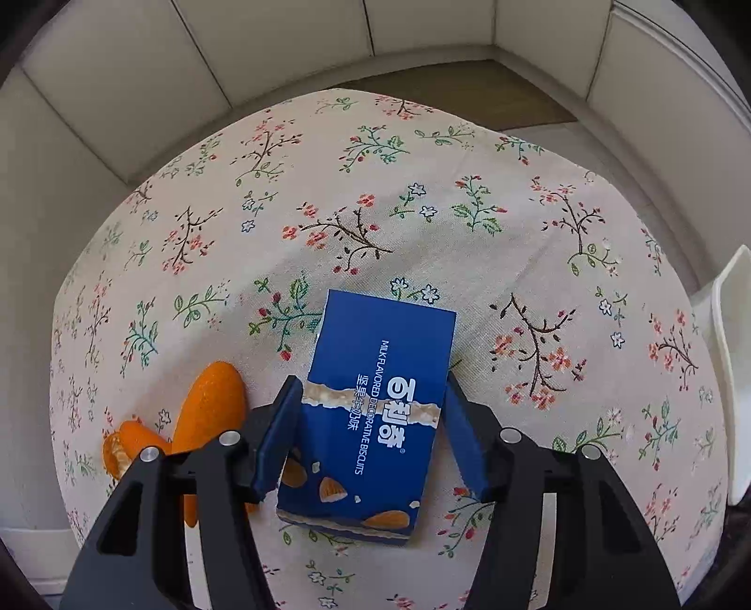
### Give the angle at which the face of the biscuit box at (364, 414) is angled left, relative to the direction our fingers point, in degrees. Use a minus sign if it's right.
2

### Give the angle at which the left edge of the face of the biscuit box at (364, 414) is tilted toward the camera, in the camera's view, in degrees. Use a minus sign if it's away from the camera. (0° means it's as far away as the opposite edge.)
-3

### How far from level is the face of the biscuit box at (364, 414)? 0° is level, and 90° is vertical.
5 degrees

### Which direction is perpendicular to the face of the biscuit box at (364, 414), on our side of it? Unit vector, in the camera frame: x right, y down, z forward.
(-0.01, -0.36, -0.93)

